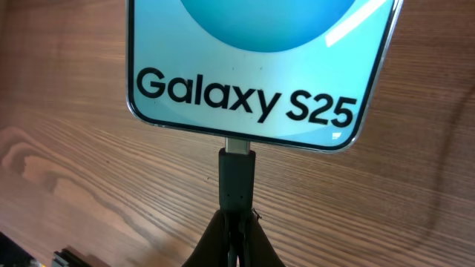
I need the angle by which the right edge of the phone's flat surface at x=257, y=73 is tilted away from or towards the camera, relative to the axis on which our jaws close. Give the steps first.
Normal (right, down, forward): [-0.09, 0.29, -0.95]
Line between the fingertips: [1.00, 0.01, 0.00]
Result: 5° towards
